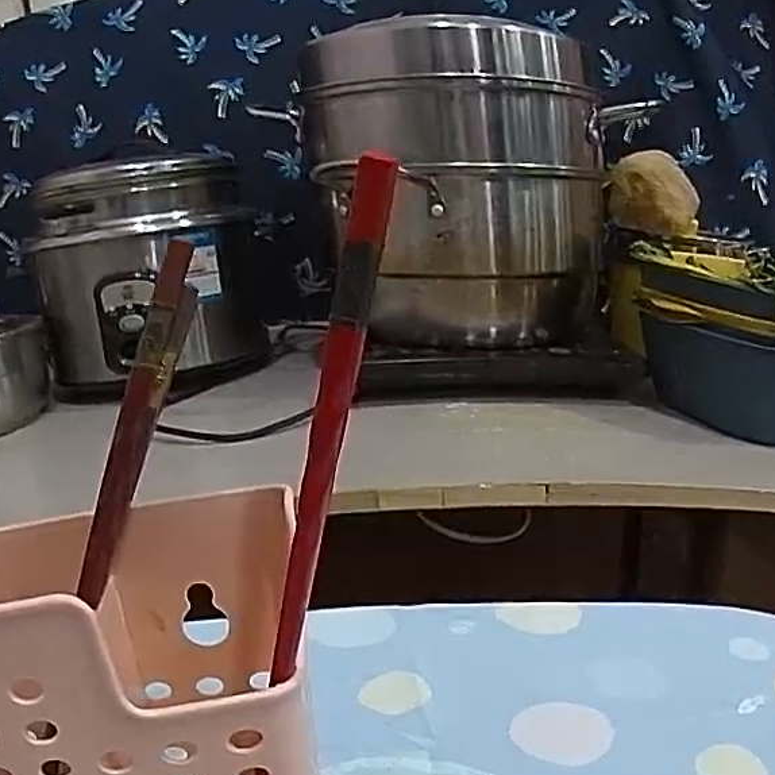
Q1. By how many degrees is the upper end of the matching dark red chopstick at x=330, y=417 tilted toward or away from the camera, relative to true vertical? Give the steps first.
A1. Ends: upper x=381, y=153; lower x=279, y=687
Axis, lower to upper (right, down, forward): [0.21, -0.93, -0.31]
Up: [-0.07, -0.97, -0.24]
Result: 6° toward the camera

